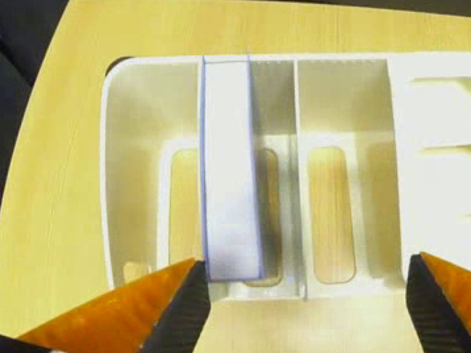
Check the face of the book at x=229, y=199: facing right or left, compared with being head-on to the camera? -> left
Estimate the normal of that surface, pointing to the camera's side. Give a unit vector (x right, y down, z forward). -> [-0.17, -0.19, -0.97]
